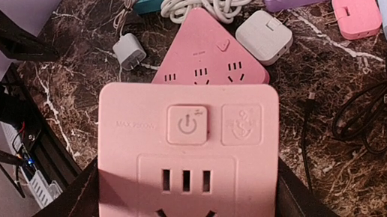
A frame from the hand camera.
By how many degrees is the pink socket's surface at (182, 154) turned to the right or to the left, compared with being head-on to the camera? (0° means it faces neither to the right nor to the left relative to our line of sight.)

2° left

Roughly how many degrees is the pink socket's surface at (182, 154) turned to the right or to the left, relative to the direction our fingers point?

1° left

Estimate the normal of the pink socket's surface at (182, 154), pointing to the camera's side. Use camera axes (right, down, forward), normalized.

x=0.00, y=0.05, z=-1.00

